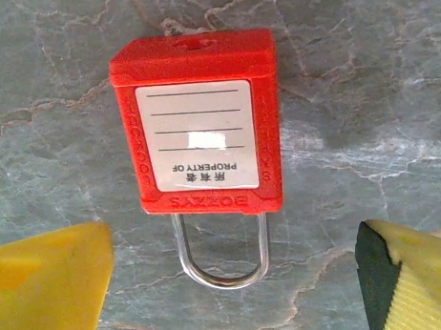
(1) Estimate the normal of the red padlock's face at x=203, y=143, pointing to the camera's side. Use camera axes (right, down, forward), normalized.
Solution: (-0.11, 0.56, -0.82)
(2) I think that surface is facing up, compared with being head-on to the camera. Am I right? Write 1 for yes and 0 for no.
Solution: 0
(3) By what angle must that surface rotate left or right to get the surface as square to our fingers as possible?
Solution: Turn it 5° right.
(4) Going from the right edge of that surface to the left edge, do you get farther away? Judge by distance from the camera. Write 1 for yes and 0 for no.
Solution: 1
